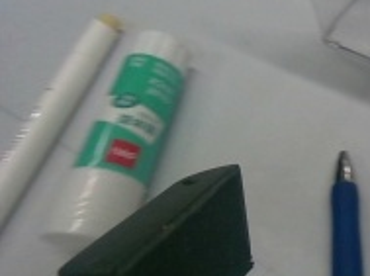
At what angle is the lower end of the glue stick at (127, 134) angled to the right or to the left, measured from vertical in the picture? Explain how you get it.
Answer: Ends: lower (80, 240); upper (171, 37)
Result: 24° left
